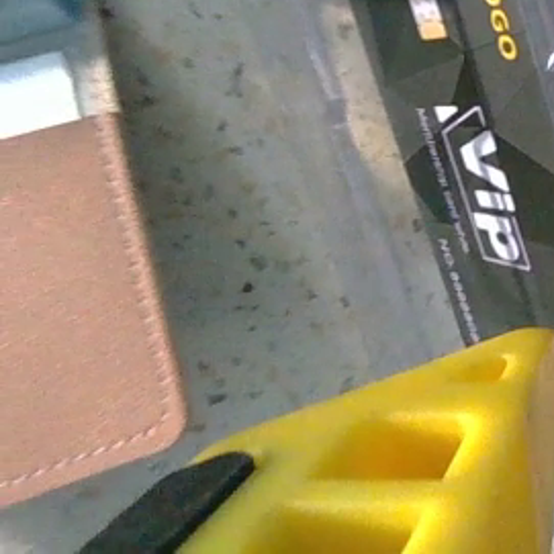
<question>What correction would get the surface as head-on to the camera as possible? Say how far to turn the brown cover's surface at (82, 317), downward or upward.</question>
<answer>turn it up by 6°</answer>
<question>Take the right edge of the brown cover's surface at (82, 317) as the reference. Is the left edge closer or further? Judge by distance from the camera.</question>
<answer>further</answer>
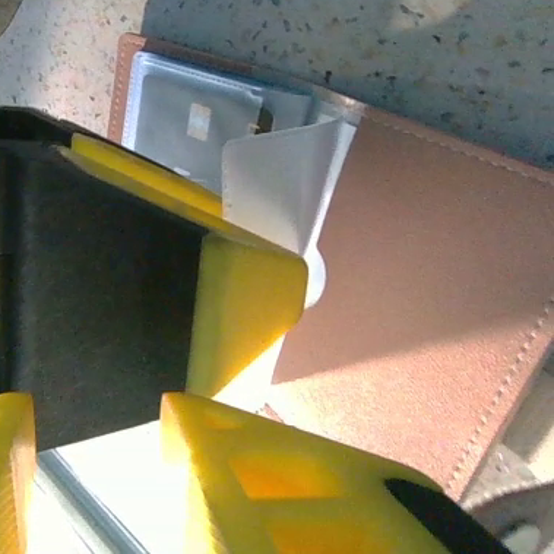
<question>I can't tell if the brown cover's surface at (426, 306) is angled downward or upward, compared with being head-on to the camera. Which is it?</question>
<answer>down</answer>
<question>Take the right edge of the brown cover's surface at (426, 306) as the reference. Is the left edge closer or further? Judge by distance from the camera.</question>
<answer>further</answer>
